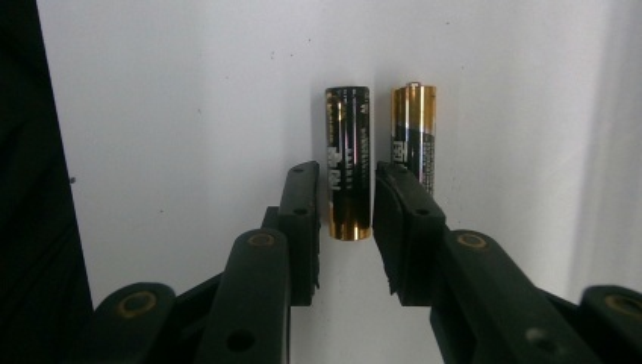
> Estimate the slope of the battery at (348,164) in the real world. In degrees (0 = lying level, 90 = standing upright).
1°.
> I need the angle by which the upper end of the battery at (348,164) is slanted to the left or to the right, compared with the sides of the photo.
To the left by 2°.
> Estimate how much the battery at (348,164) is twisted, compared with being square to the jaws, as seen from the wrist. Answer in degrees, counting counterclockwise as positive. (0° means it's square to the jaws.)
3
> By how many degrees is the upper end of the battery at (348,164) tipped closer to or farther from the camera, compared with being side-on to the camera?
Closer to the camera by 8°.
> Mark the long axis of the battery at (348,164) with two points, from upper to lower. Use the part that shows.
(345,87) and (351,240)
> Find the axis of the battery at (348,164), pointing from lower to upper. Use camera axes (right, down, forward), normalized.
x=-0.05, y=-0.98, z=-0.18
